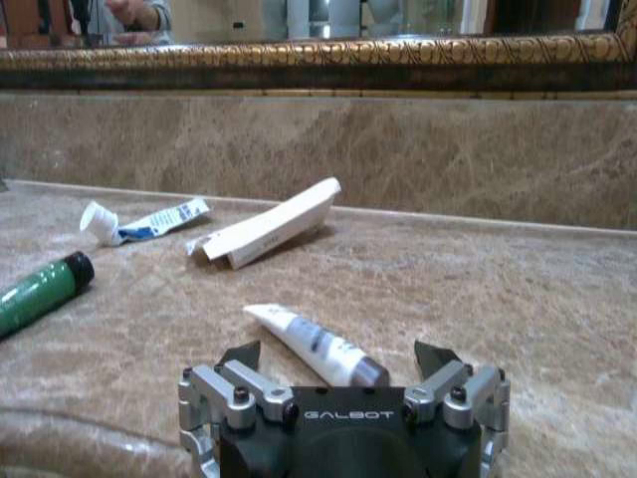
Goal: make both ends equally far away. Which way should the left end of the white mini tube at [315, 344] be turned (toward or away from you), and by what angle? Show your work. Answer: Ends: left [246, 300]; right [387, 389]
Axis, right to left (right, down, forward): (-0.75, -0.20, 0.63)
Result: Turn it 37° toward me.
